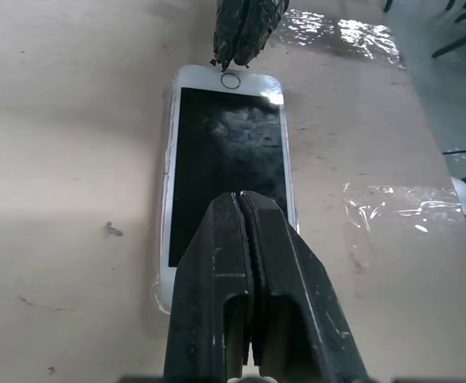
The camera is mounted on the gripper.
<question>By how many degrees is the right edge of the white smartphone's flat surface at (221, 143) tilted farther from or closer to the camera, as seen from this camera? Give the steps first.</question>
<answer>Normal (right, down, forward): [0.21, -0.42, -0.88]
Result: farther by 12 deg</answer>
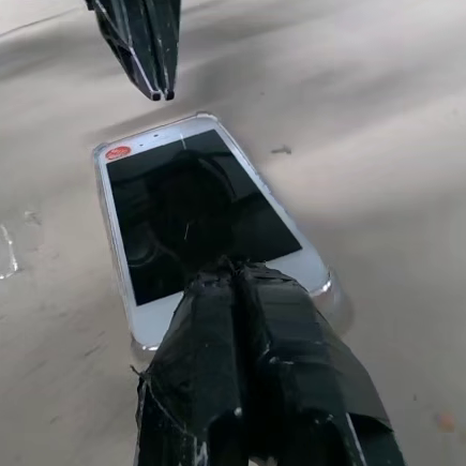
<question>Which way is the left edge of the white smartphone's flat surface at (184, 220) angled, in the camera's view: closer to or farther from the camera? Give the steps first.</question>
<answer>Normal (right, down, forward): [-0.11, -0.69, -0.72]
Result: farther</answer>
